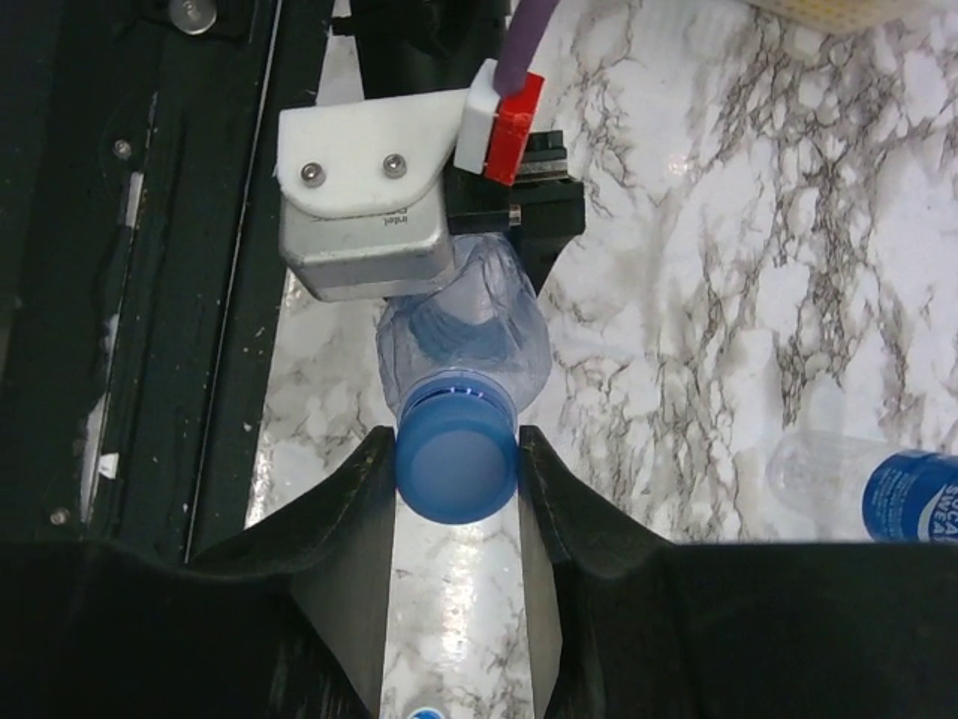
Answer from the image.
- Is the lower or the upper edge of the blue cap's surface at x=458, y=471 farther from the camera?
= lower
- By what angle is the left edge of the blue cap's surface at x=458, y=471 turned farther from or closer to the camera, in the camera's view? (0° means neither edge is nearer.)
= closer by 7 degrees
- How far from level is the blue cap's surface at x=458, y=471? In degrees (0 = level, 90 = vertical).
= 18 degrees
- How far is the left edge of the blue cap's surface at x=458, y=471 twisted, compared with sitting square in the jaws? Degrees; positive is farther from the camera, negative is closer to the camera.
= -8
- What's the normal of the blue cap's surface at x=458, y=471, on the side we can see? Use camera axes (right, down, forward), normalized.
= [0.14, 0.30, -0.94]
